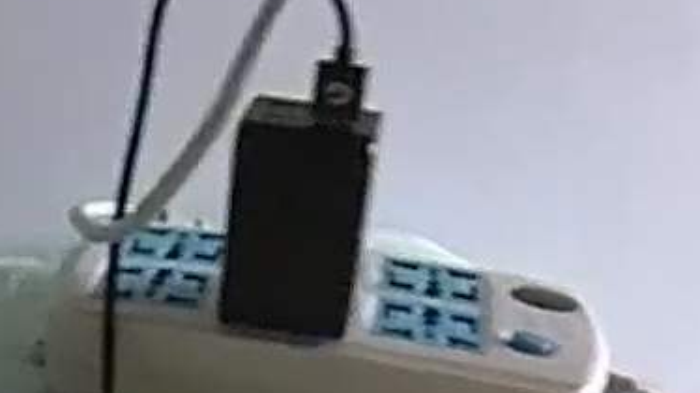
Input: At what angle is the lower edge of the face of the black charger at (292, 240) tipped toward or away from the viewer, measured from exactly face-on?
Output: 22° away from the viewer.
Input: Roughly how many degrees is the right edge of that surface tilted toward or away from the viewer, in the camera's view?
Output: 4° toward the viewer.
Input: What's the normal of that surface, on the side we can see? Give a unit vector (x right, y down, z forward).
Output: (-0.03, 0.34, -0.94)
